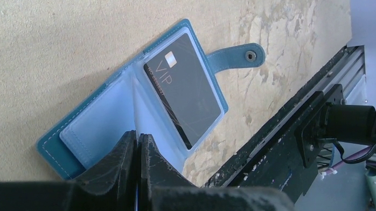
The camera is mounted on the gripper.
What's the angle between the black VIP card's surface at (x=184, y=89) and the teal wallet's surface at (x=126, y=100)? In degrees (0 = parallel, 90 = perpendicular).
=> 2°
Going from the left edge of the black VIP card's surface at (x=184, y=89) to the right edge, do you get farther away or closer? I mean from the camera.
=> farther away
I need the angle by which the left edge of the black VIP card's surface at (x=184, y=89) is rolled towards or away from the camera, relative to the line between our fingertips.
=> 35° towards
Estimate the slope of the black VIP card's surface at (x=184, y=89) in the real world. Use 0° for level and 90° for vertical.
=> 1°
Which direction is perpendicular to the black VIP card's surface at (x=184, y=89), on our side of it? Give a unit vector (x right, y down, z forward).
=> [0.69, 0.04, -0.72]
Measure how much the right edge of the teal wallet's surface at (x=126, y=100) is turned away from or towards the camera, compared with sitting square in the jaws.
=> 37° away
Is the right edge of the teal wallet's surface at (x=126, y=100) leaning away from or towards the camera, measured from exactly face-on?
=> away
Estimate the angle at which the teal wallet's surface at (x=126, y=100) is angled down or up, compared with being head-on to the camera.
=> 1° down
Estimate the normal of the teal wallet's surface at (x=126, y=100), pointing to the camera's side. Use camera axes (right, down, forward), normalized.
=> [0.72, 0.03, -0.69]
